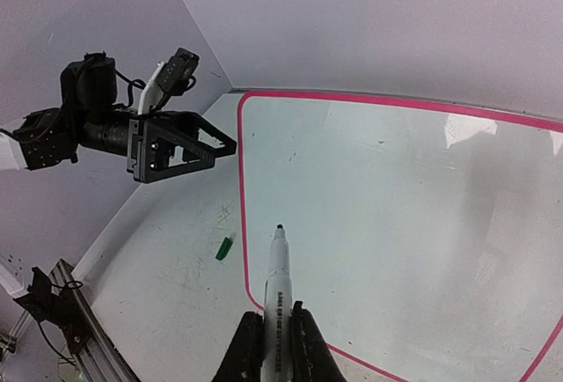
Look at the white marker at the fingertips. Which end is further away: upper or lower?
upper
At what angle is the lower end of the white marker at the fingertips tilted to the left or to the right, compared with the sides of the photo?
1 degree left
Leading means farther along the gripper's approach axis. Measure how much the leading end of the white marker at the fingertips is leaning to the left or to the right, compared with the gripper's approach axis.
1 degree right
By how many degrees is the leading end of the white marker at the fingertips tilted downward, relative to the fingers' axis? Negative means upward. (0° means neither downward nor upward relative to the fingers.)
2
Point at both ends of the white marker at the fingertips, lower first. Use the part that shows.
column 276, row 381 and column 279, row 224
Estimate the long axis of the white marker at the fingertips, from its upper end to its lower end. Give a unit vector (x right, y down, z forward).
(0.00, 0.47, -0.88)
